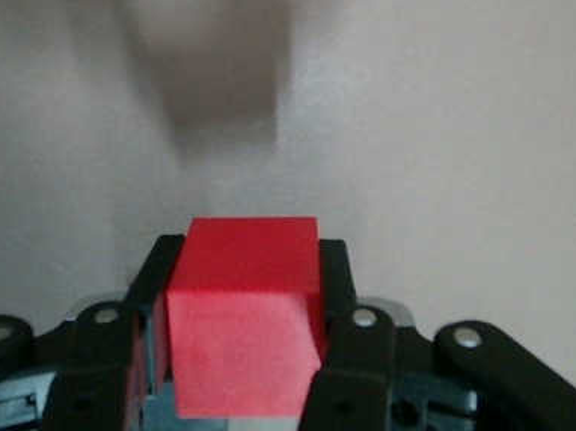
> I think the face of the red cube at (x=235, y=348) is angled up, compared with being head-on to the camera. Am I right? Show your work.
Normal (right, down, forward): x=-0.01, y=0.41, z=-0.91
Result: No.
